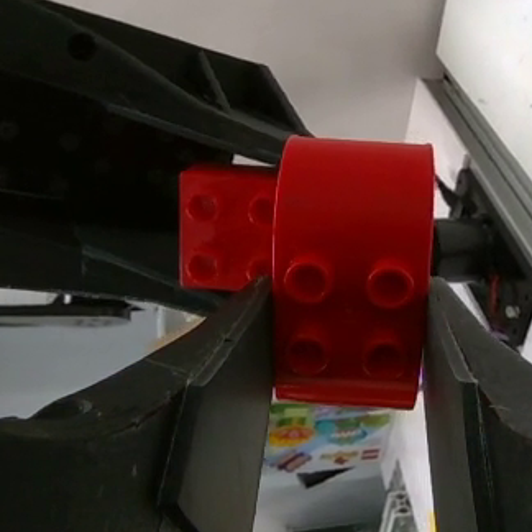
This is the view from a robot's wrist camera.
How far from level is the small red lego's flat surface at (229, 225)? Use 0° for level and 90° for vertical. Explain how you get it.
Normal (right, down, forward): [-0.27, 0.28, -0.92]
Up: [-1.00, 0.03, -0.07]
Result: 70°
